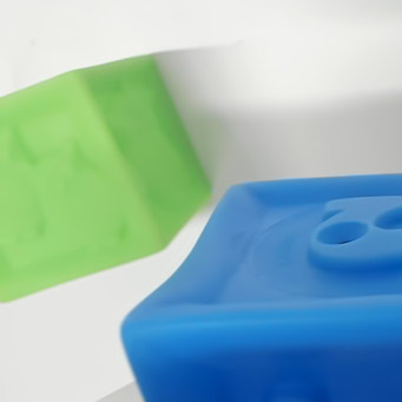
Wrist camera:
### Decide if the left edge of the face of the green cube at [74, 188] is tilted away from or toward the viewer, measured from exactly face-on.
away from the viewer

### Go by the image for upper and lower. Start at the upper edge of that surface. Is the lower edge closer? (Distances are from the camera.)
no

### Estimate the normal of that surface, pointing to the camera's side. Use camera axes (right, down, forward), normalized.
(-0.26, 0.32, -0.91)

